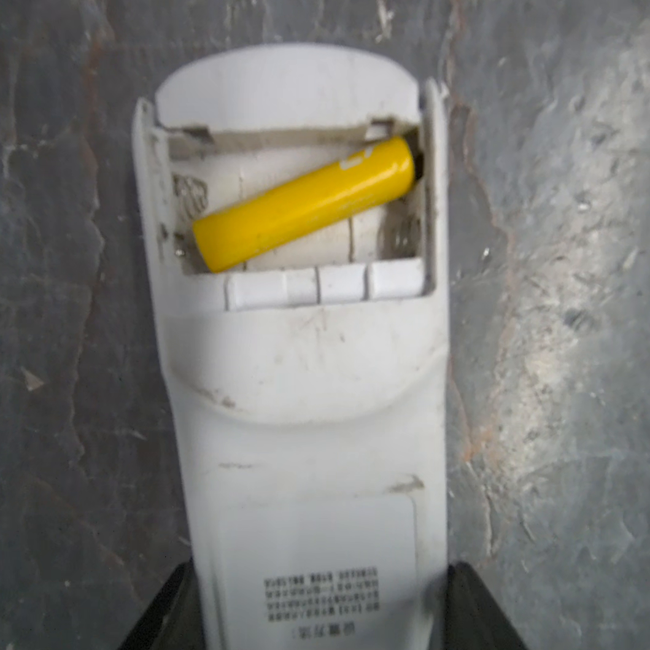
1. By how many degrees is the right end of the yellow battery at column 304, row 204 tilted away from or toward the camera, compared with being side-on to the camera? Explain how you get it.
Ends: right column 415, row 157; left column 198, row 249
Axis, left to right (right, down, forward): [0.93, -0.36, -0.01]
Result: 3 degrees away from the camera
